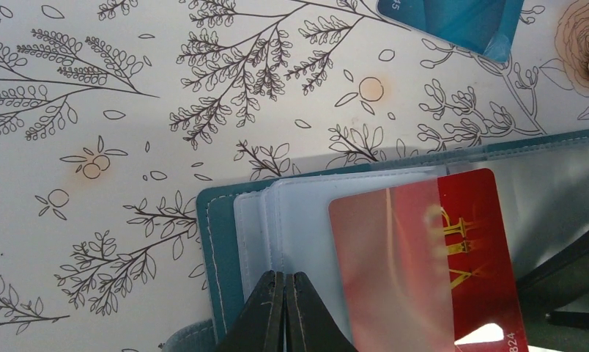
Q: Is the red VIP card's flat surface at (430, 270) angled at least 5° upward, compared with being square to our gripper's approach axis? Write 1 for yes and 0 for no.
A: 1
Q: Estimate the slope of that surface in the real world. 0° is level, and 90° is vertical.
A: 6°
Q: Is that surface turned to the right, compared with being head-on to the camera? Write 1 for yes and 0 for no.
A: 1
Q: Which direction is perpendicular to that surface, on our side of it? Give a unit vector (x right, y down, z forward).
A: [0.07, 0.01, -1.00]
